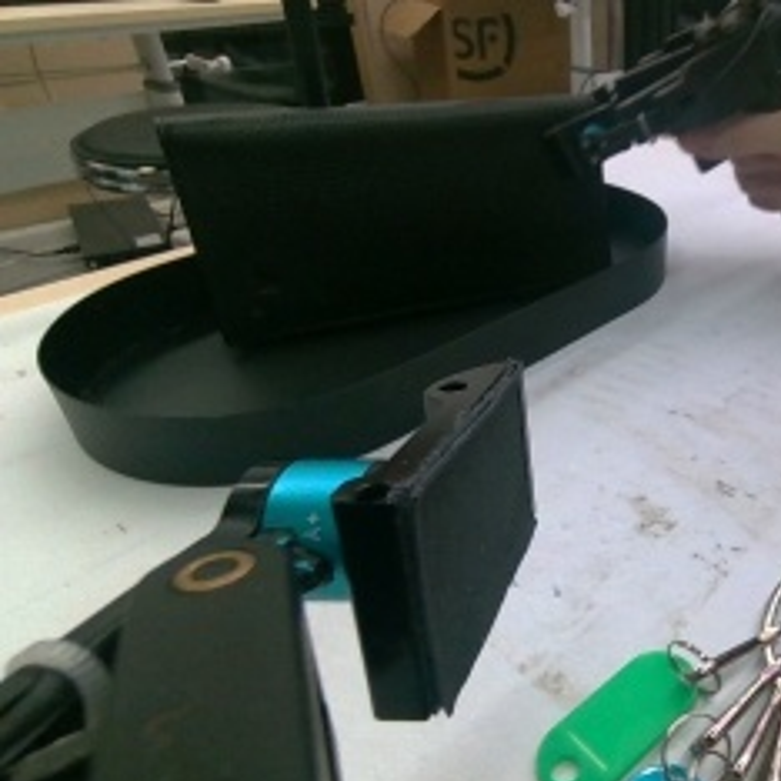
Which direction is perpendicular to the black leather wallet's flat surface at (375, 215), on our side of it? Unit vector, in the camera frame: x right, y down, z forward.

x=0.16, y=0.05, z=-0.99

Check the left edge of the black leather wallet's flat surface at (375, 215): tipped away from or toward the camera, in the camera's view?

Toward.

